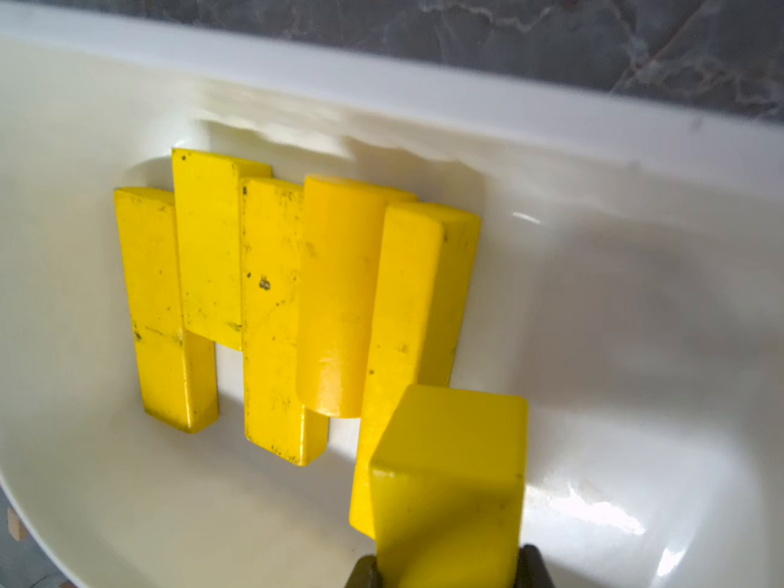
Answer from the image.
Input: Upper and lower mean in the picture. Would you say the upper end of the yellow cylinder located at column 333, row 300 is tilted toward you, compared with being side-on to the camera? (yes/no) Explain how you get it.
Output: Ends: upper column 345, row 178; lower column 322, row 416
Axis, lower to upper (right, down, forward): [0.16, -0.94, -0.30]
Result: yes
